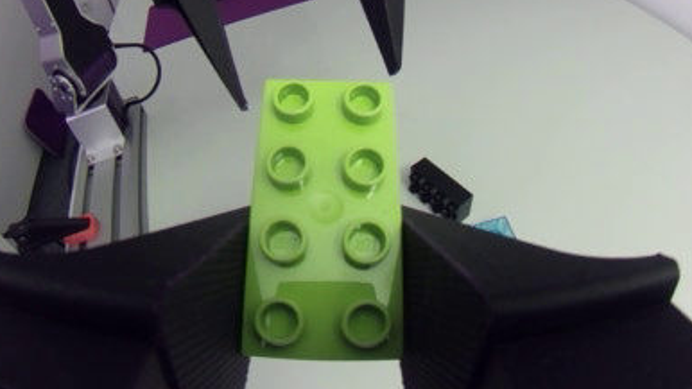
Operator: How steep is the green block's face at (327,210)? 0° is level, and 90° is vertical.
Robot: 25°
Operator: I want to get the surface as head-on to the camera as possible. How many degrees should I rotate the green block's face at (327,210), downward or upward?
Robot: turn it 12° down
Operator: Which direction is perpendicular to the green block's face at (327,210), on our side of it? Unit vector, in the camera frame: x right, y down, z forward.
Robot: x=0.02, y=-0.25, z=-0.97
